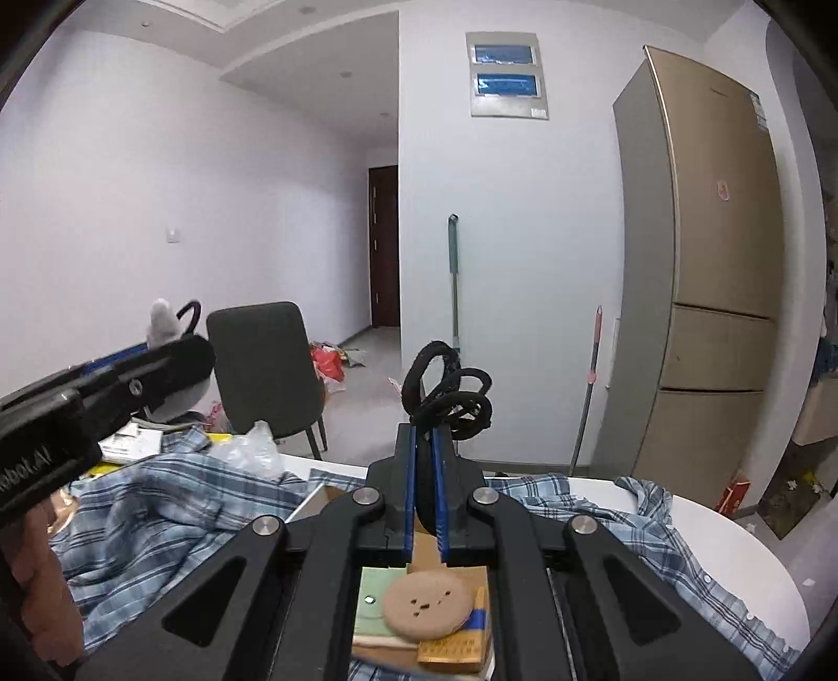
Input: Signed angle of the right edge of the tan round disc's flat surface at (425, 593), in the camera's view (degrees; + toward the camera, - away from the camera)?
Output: 8
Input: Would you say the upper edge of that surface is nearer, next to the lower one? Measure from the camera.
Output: no
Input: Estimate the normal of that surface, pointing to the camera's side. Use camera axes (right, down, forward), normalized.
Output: (-0.12, -0.98, -0.18)
